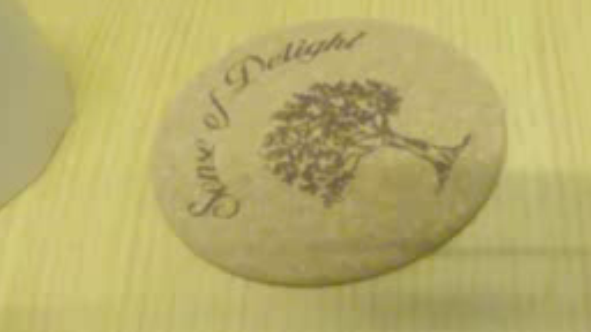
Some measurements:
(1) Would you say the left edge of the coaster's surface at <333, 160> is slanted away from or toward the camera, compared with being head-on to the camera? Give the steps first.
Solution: Normal (right, down, forward): x=-0.19, y=-0.58, z=-0.79
Result: Away
